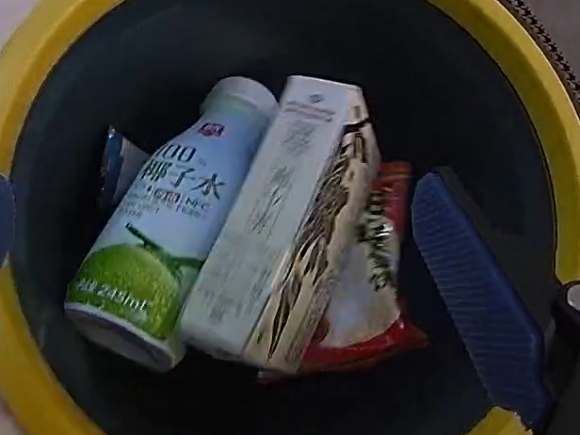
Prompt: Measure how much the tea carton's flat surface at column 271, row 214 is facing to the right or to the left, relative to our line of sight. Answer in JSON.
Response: {"direction": "left", "degrees": 21}

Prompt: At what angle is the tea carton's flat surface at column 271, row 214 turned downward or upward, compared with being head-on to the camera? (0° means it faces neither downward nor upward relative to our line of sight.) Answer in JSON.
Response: {"direction": "up", "degrees": 23}

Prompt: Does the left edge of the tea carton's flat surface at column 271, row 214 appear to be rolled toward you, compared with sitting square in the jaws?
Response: No.

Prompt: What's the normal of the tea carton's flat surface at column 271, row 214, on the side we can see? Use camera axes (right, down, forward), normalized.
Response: (-0.32, -0.36, -0.88)

